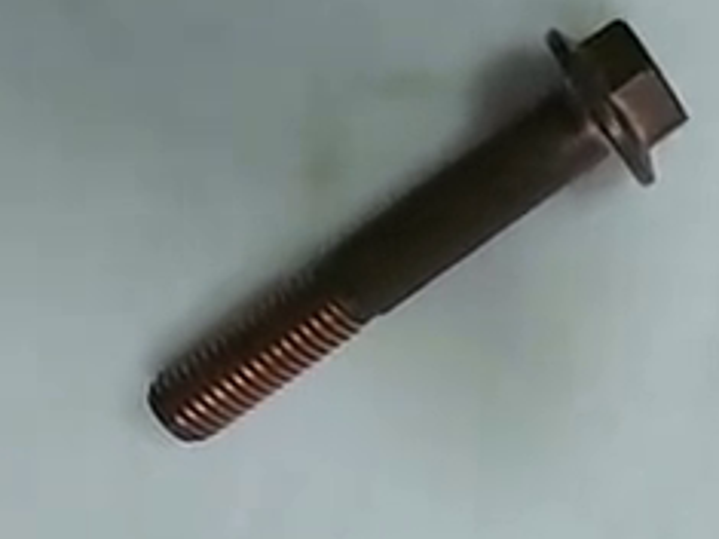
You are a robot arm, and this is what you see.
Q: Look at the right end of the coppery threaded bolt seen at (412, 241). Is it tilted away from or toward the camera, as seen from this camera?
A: toward
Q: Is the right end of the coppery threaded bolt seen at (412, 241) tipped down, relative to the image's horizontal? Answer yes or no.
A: no
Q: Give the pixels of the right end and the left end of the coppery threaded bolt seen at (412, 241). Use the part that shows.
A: (658, 70) and (156, 416)
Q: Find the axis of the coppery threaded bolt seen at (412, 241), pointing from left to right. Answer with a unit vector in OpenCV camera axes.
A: x=0.78, y=-0.57, z=-0.26
